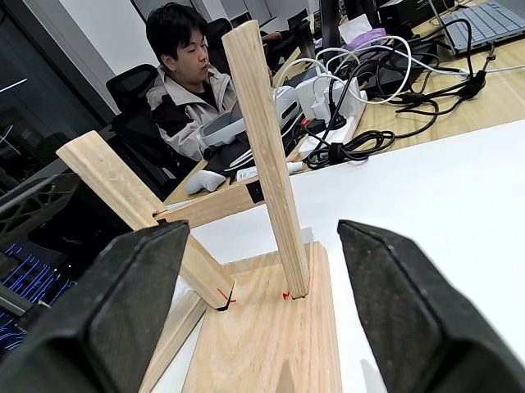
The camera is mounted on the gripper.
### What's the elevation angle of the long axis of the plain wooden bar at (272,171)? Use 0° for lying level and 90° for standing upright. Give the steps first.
Ends: upper (238,24); lower (301,296)
Axis, lower to upper (right, down, forward): [-0.23, -0.88, -0.42]
Up: [-0.44, -0.75, -0.49]
Result: 76°

